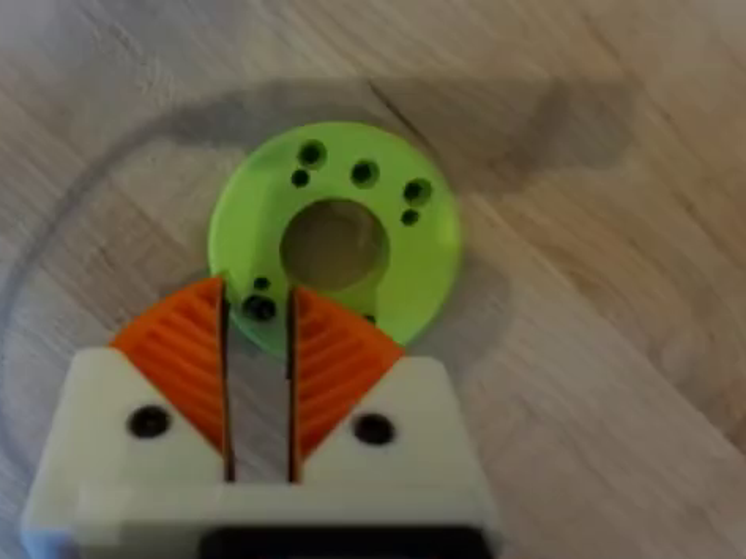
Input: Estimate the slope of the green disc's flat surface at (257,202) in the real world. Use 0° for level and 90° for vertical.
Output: 1°
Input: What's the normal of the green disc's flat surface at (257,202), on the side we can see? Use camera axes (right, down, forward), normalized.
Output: [0.17, 0.21, -0.96]
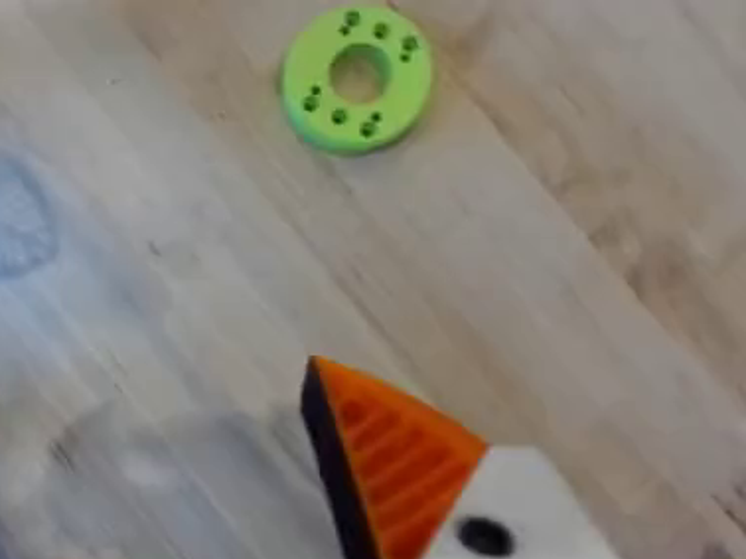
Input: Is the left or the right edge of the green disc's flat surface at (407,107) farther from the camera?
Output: right
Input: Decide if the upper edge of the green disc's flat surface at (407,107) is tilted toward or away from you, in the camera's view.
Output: away
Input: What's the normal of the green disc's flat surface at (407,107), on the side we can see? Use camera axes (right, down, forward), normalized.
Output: [0.27, -0.12, -0.96]
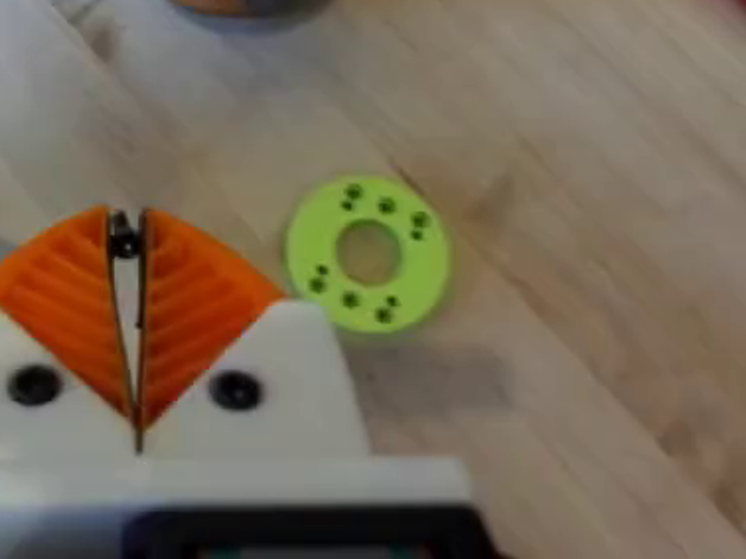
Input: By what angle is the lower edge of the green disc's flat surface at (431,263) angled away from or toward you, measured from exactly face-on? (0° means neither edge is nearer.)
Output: toward by 6°
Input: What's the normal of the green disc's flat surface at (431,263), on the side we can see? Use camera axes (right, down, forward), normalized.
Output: [0.20, -0.07, -0.98]
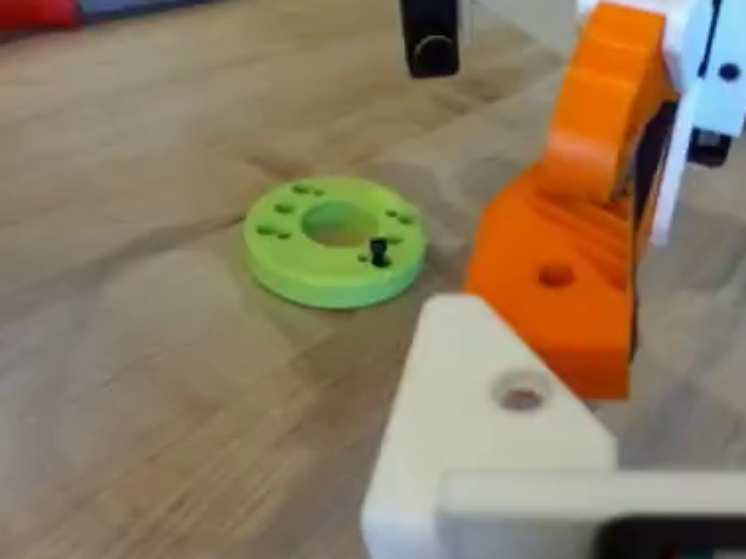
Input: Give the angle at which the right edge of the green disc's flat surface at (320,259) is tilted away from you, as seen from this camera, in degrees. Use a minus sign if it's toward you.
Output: 3
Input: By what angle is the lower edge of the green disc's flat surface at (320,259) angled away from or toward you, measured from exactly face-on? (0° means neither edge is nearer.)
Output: toward by 47°
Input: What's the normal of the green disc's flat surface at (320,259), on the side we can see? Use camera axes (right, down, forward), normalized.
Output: [0.08, -0.72, -0.69]
